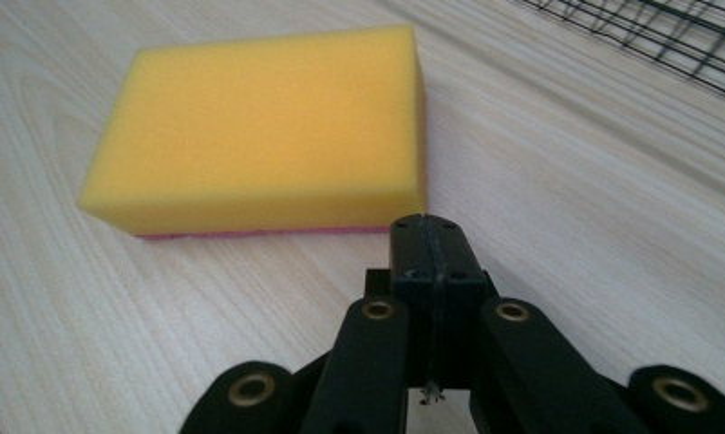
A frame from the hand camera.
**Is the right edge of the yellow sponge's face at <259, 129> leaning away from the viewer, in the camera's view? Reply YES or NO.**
NO

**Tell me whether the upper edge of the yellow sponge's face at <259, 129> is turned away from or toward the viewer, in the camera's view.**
away

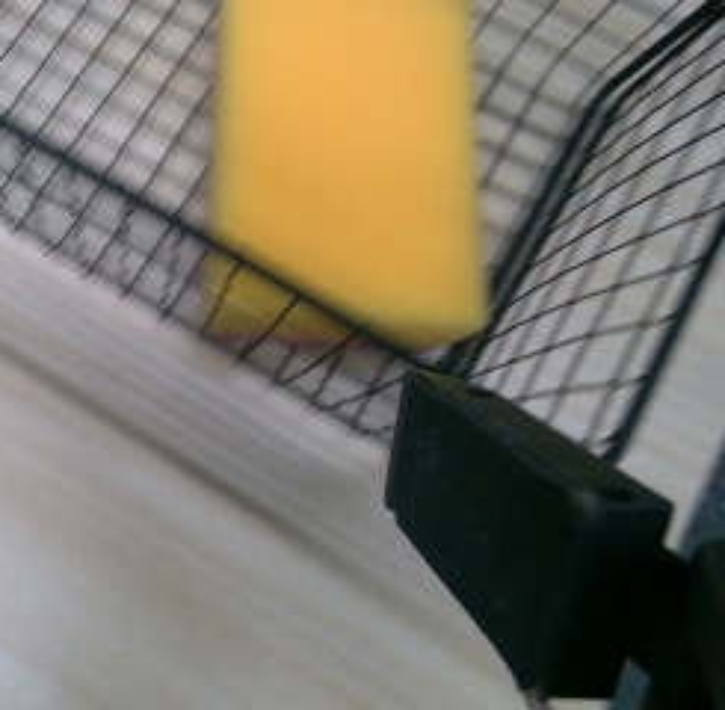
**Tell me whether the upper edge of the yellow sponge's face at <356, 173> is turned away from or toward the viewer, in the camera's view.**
away

